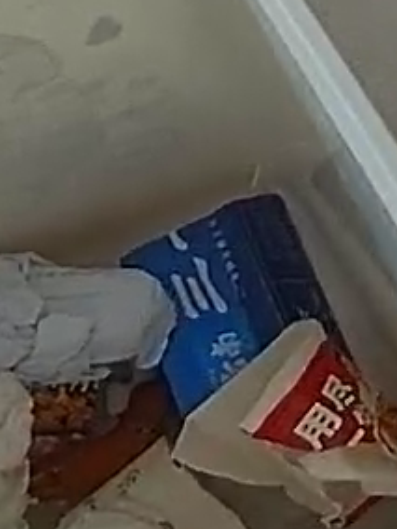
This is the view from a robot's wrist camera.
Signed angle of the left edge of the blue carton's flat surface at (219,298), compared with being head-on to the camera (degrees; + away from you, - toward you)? 5
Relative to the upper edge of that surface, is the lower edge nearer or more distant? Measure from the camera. nearer
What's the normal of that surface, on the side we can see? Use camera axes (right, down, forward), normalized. [-0.11, -0.20, -0.97]
